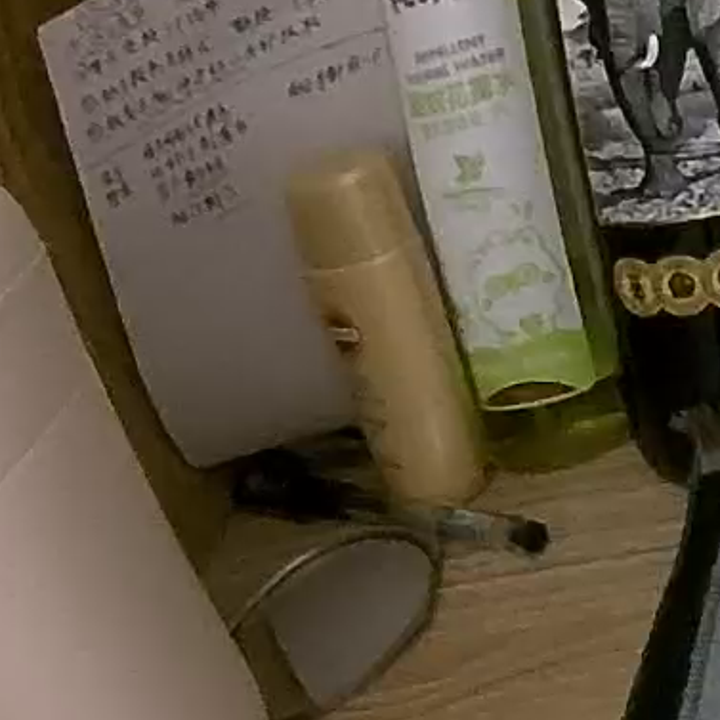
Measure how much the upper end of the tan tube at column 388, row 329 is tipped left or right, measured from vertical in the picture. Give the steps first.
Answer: Ends: upper column 330, row 150; lower column 457, row 506
Result: 20° left
